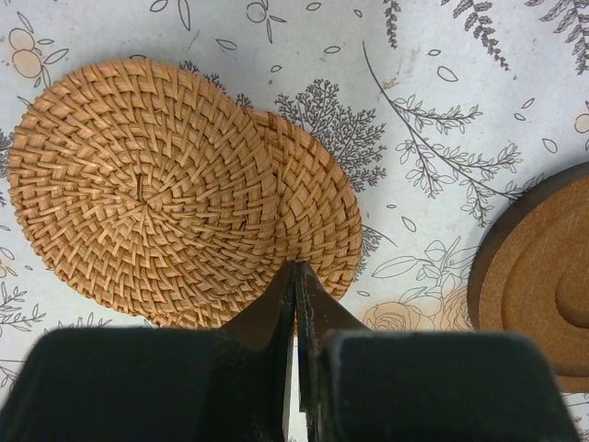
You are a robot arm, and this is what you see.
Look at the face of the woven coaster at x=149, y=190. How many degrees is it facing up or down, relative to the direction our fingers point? 33° up
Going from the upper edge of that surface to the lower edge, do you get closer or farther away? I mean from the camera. Farther away
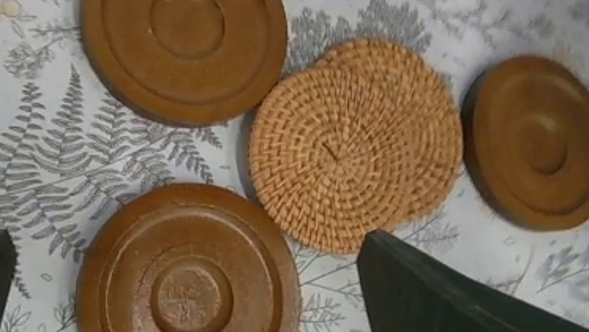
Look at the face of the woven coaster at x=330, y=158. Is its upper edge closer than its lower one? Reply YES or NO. NO
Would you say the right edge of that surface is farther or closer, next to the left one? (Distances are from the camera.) Farther
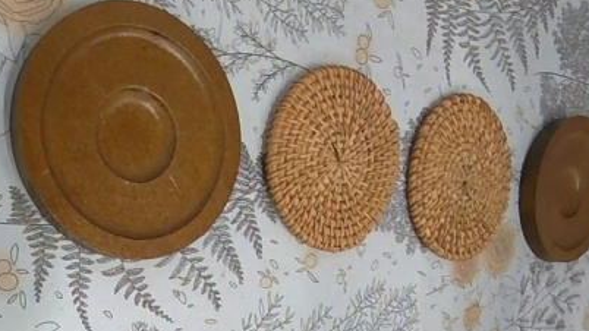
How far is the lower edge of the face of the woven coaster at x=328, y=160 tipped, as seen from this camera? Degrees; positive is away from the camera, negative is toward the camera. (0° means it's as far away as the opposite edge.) -5
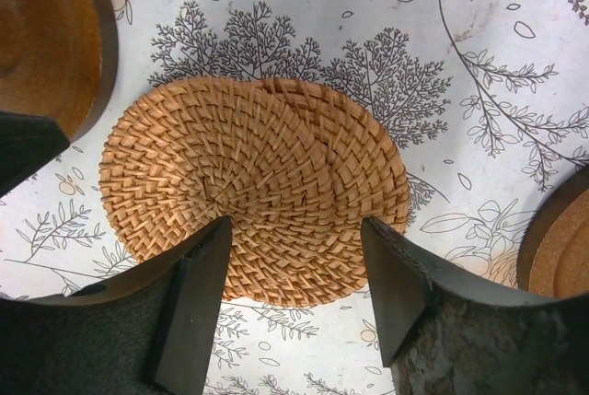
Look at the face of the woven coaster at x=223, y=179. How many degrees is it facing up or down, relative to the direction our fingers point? 30° up
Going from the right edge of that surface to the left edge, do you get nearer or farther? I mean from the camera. Farther
